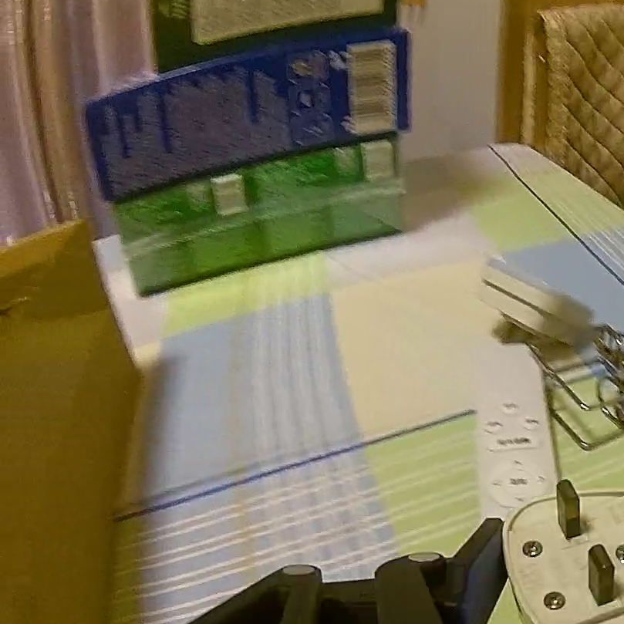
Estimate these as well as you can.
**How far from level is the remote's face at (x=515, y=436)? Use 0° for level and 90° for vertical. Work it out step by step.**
Normal (right, down, forward): [-0.26, -0.80, -0.53]
Up: [-0.21, -0.83, -0.51]
Result: 4°

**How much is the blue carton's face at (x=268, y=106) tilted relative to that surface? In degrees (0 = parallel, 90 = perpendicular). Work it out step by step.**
Normal (right, down, forward): [0.08, 0.51, -0.85]
Other normal: [-0.26, -0.80, -0.53]
Result: 89°

